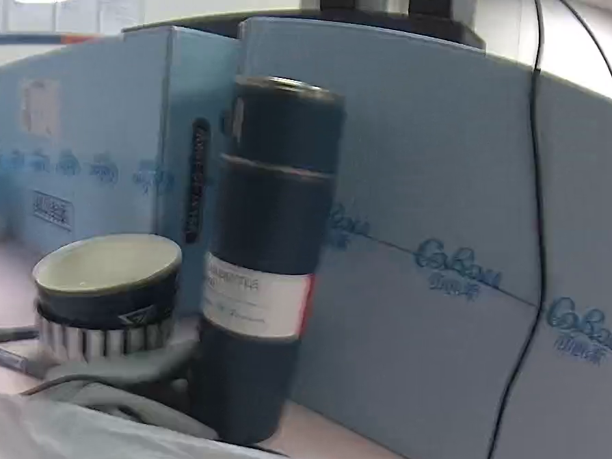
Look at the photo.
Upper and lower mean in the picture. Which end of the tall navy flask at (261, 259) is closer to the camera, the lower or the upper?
The upper end
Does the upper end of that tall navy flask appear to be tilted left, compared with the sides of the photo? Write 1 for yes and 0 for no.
0
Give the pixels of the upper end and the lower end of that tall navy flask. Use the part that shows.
(289, 79) and (226, 441)
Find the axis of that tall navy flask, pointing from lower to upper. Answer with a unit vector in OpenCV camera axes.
x=0.20, y=-0.96, z=-0.19
